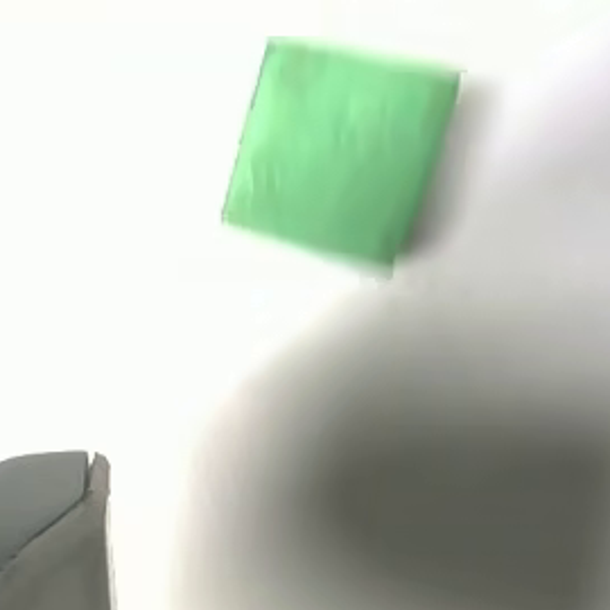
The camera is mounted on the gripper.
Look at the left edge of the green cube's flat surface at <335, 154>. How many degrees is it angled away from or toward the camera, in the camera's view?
toward the camera by 2°

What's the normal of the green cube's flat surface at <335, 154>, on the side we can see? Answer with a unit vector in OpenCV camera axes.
(0.01, 0.10, -1.00)

